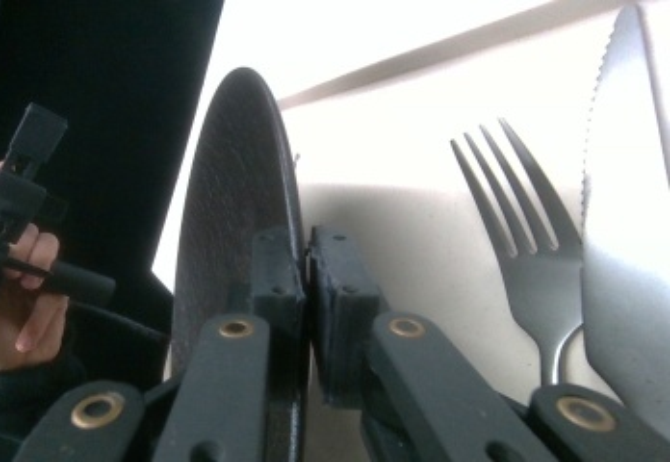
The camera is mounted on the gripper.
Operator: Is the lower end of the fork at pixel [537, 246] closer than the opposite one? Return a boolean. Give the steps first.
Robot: Ends: lower [555, 385]; upper [520, 115]
Axis, upper to lower (right, down, forward): (-0.02, 0.95, -0.31)
Result: True
